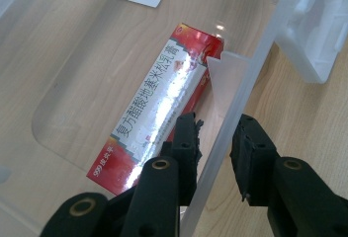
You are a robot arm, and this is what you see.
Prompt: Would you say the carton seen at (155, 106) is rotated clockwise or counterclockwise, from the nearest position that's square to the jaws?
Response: CW.

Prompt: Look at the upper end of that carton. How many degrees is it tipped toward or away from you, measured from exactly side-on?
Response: Away by 7 deg.

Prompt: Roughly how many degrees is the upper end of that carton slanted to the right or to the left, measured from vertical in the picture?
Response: Right by 32 deg.

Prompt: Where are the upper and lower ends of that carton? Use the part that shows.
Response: (204, 27) and (104, 188)

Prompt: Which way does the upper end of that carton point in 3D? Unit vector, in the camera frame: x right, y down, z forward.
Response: [0.51, -0.85, 0.10]

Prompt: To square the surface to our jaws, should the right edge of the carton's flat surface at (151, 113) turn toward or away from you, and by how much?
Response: Turn it away from me by 6 deg.

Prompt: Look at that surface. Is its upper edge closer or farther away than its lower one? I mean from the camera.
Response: Farther away.

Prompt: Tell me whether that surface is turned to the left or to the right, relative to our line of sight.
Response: Left.

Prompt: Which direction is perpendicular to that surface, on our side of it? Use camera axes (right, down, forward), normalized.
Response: [-0.19, -0.23, -0.96]

